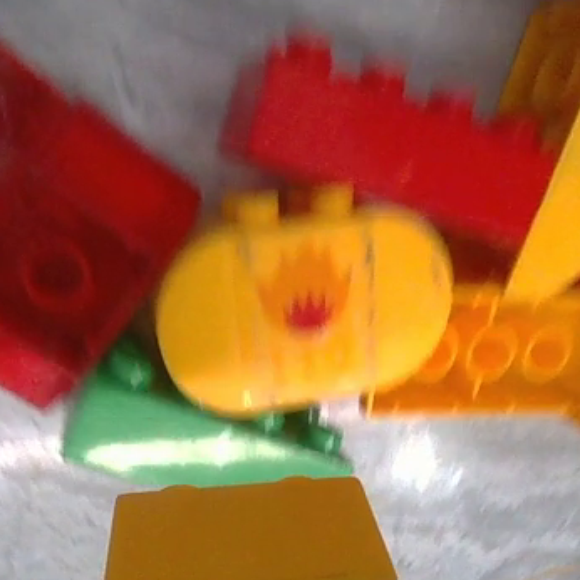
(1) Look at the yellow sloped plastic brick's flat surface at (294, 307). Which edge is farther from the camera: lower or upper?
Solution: the lower edge
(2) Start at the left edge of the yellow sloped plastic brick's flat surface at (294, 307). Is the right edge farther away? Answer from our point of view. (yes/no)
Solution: yes
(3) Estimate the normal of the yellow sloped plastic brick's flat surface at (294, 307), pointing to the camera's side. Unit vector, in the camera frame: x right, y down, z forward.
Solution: x=0.28, y=0.20, z=-0.94
